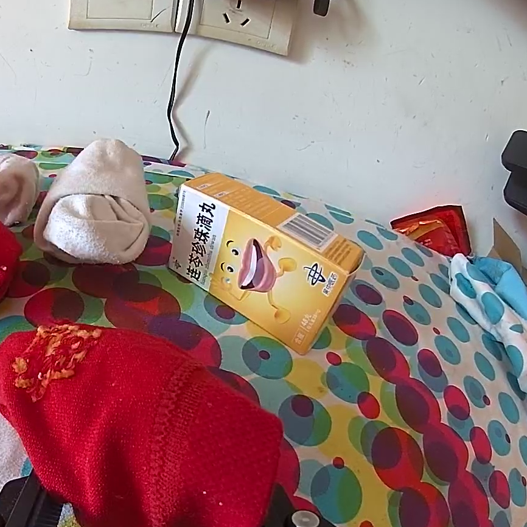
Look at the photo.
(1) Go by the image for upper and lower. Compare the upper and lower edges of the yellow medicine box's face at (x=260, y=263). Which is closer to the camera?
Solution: upper
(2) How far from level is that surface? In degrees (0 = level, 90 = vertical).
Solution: 88 degrees
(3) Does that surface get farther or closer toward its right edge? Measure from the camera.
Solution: closer
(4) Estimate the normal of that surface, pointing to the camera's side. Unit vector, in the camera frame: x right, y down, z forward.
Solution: (-0.45, 0.36, -0.82)
